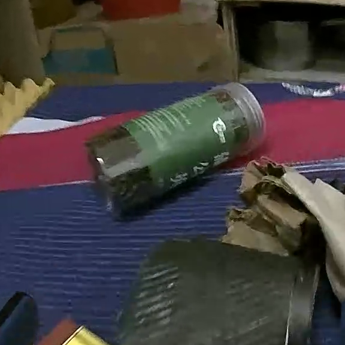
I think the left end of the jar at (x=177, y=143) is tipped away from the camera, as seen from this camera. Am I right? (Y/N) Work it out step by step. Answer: Ends: left (x=96, y=184); right (x=259, y=104)
Axis, right to left (right, down, forward): [-0.82, 0.43, -0.38]
Result: N
